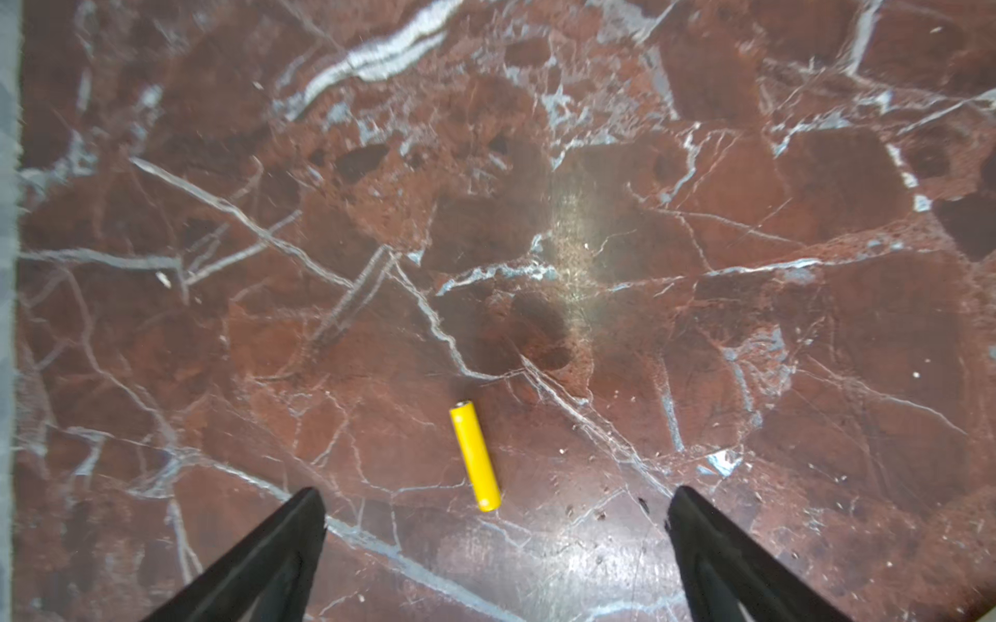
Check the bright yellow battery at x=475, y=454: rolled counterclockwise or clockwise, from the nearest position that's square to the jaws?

CCW

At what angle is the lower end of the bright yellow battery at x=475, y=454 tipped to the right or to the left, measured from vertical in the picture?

17 degrees right

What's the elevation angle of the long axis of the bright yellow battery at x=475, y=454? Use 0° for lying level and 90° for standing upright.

2 degrees

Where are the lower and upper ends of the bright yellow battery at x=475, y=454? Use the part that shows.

x=492, y=510 and x=460, y=402

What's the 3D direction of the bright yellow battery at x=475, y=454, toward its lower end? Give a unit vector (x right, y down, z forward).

x=0.31, y=0.95, z=-0.02

